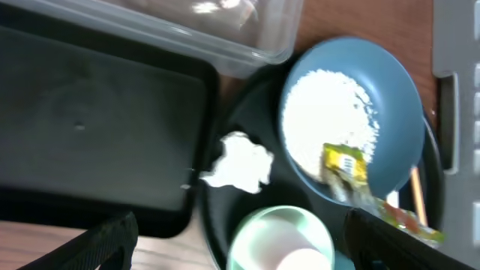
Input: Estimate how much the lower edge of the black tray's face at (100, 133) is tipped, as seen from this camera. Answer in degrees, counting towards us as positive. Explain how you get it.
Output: Normal (right, down, forward): x=0.24, y=-0.05, z=-0.97
Result: 3
